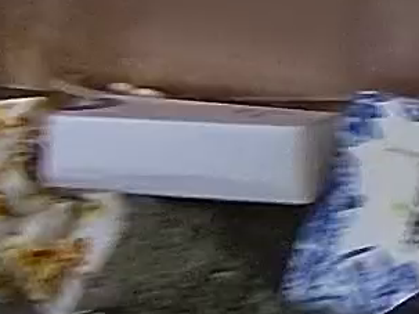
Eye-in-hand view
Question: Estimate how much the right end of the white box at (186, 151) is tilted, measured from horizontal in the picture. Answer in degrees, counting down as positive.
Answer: 3

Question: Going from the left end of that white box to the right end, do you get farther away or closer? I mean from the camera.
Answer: Closer.

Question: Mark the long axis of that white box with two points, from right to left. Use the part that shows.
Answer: (336, 159) and (39, 142)

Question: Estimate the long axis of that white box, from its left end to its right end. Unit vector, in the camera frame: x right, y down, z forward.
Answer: x=0.94, y=0.04, z=-0.34

